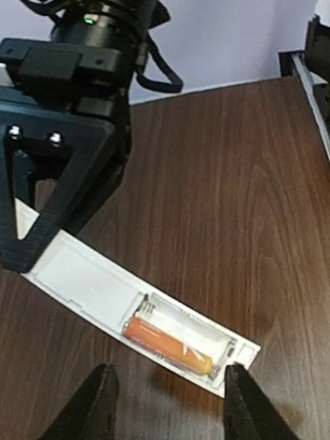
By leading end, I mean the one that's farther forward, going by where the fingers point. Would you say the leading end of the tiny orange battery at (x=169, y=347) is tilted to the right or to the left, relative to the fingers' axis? left
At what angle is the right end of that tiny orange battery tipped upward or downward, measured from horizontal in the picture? down by 29°
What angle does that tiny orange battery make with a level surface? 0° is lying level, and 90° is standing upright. 33°
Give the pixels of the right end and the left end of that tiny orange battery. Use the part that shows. (x=211, y=369) and (x=128, y=324)
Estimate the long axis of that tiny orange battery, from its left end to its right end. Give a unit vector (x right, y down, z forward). [0.86, 0.51, -0.02]
